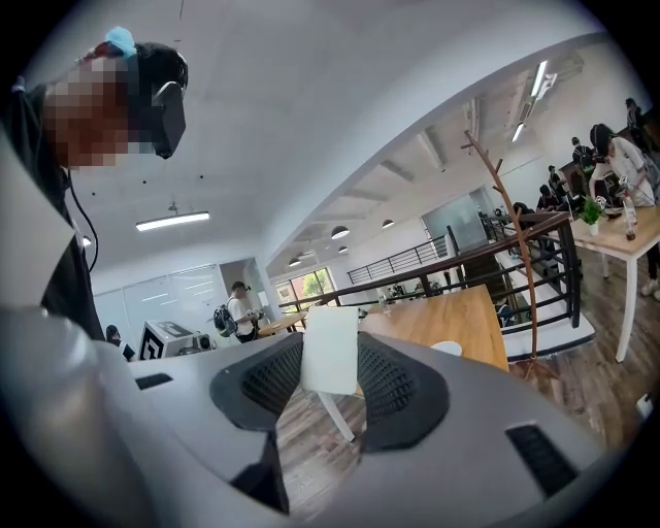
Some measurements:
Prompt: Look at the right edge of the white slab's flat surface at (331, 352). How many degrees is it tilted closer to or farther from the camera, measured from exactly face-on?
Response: closer by 5°

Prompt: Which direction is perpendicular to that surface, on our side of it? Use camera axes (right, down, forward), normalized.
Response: (-0.09, -0.37, -0.92)

